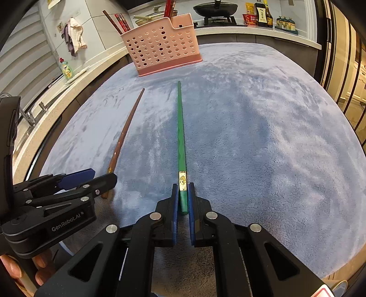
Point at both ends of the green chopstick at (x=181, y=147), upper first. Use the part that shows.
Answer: (x=179, y=81) and (x=184, y=214)
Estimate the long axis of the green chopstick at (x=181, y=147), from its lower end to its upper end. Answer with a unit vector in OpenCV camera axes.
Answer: (-0.04, -0.76, 0.64)
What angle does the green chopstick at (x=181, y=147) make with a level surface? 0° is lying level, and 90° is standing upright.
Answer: 1 degree.
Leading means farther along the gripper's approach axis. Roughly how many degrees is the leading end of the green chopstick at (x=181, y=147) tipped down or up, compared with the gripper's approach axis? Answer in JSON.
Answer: {"direction": "up", "degrees": 37}
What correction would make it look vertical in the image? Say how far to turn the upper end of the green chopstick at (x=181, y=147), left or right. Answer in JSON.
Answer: {"turn": "right", "degrees": 2}
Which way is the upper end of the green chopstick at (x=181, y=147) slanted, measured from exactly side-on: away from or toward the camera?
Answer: Away.
